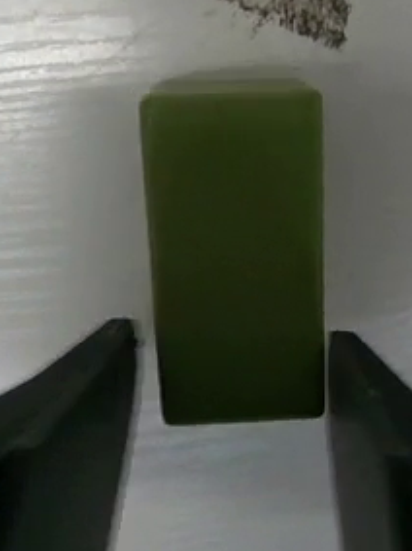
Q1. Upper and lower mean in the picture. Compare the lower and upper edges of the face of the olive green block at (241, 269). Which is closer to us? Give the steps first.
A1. Normal (right, down, forward): [0.01, 0.31, -0.95]
Result: upper

